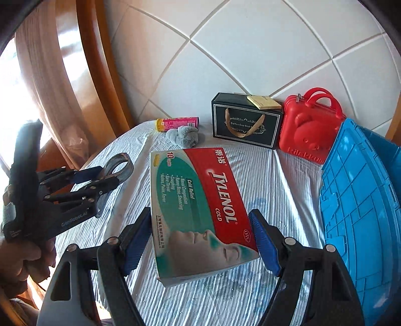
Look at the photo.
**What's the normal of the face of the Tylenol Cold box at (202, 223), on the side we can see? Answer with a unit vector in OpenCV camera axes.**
x=0.14, y=-0.67, z=-0.73

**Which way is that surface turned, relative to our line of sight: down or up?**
Up

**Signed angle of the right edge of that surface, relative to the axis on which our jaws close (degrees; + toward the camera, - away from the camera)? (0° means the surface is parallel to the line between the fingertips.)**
-8

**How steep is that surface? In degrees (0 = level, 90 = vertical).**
13 degrees

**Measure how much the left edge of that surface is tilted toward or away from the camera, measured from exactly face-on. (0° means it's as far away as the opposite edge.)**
9 degrees toward the camera

